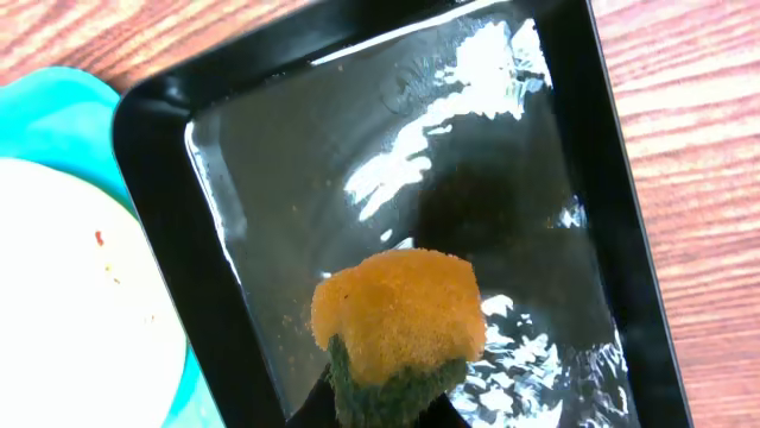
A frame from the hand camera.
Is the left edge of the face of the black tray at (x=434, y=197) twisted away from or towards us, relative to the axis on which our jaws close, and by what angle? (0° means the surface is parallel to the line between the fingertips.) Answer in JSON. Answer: {"direction": "away", "degrees": 11}
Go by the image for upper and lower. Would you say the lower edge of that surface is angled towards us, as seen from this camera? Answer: No.
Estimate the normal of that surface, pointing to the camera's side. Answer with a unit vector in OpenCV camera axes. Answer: [-0.18, 0.18, -0.97]
